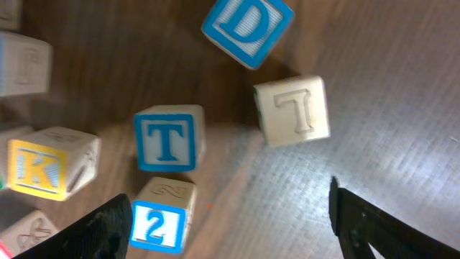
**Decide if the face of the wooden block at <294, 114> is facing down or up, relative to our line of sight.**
down

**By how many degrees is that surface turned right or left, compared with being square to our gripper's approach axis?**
left by 2°

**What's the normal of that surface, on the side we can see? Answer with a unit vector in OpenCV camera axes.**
x=-0.02, y=0.20, z=-0.98

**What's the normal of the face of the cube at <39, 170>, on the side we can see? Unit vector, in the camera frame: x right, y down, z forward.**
x=-0.03, y=0.20, z=-0.98

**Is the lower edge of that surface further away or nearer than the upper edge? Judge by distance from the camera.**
further away

